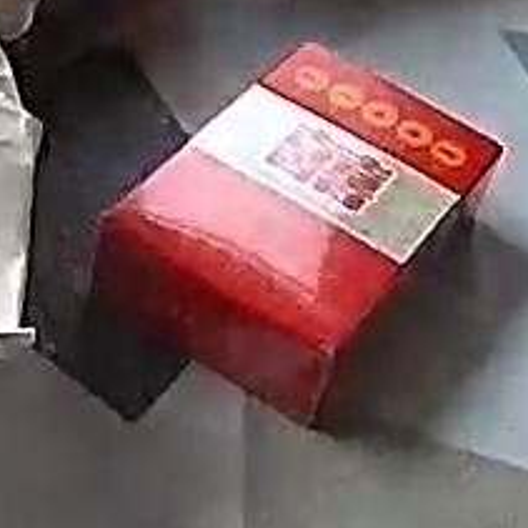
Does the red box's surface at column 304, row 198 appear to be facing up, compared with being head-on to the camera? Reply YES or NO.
YES
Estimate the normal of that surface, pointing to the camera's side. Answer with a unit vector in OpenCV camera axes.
[0.23, -0.70, -0.68]
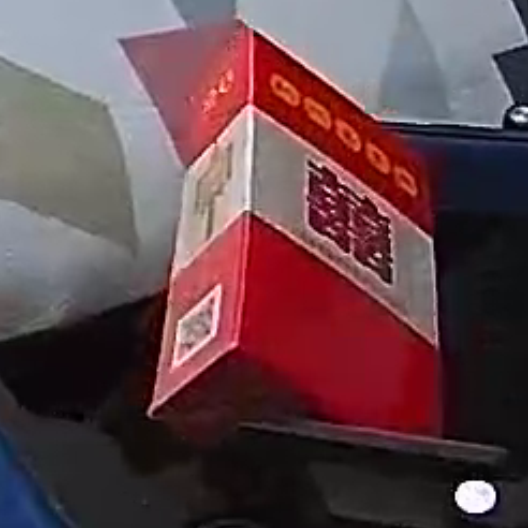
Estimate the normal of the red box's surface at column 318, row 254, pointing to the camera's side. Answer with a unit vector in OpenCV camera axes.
[0.66, -0.54, -0.52]
